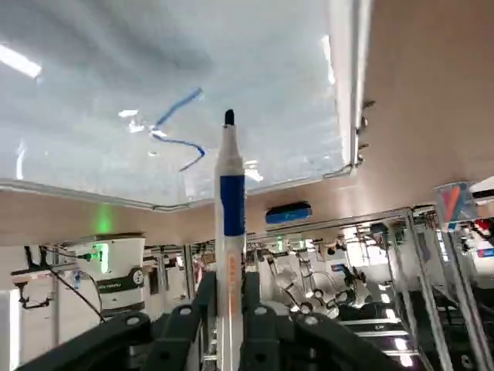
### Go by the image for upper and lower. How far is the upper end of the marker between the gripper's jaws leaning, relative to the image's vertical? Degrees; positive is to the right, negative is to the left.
0

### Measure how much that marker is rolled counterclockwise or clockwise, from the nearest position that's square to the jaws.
0°

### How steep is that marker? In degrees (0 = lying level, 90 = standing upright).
76°

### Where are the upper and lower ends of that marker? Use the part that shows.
(230, 110) and (230, 370)

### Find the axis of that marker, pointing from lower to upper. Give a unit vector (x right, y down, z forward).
[0.00, -1.00, 0.00]

